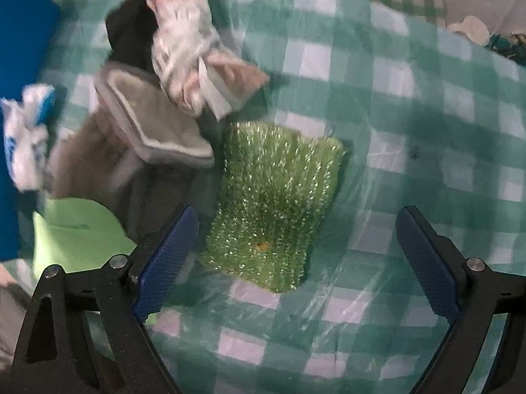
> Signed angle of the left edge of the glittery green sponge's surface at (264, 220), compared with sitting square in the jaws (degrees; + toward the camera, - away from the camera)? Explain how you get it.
Normal (right, down, forward): x=-0.13, y=0.08, z=-0.99
Line between the fingertips: x=0.99, y=0.02, z=-0.12
Result: -1
